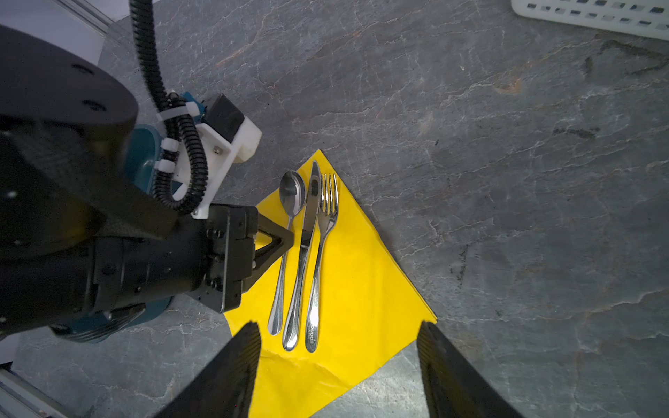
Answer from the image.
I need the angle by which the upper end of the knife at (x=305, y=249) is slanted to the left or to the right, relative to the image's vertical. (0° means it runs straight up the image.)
right by 9 deg
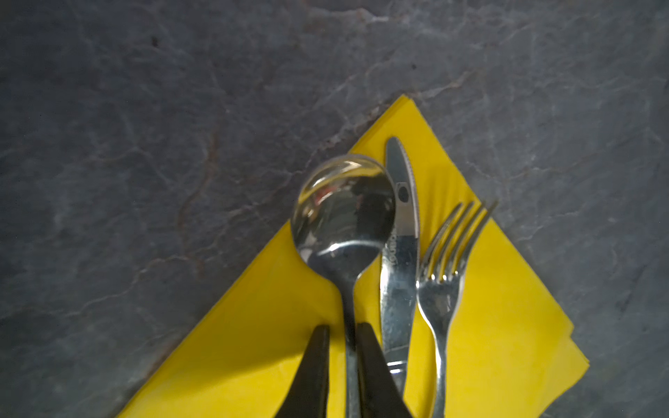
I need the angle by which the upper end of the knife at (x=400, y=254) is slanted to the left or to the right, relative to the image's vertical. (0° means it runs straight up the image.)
right by 3 deg
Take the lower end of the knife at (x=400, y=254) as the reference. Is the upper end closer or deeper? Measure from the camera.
closer
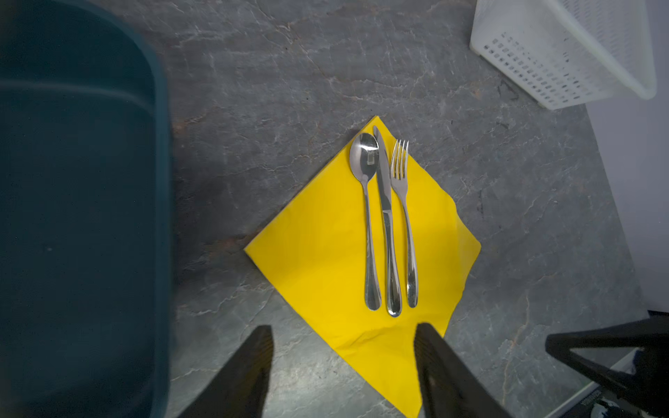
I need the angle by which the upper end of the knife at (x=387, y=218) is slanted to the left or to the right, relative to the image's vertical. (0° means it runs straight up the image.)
left by 5 deg
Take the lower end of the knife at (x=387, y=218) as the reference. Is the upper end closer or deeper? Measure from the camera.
deeper
